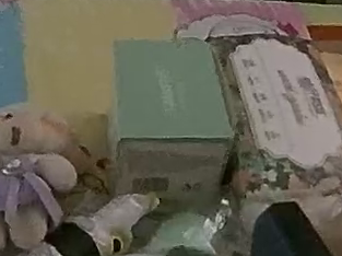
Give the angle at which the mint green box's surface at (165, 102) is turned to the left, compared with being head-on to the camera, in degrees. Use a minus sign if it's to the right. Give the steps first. Normal (right, down, forward): [0.11, -0.71, -0.70]
Result: -9
